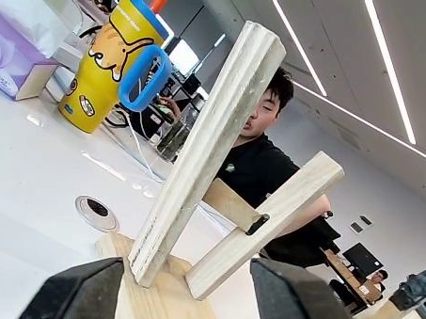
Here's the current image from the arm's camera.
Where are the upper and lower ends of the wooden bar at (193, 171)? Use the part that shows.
(269, 30) and (134, 281)
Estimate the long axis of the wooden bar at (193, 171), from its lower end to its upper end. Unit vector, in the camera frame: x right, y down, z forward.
x=0.49, y=-0.87, z=-0.07
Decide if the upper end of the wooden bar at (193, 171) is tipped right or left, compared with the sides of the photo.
Right.
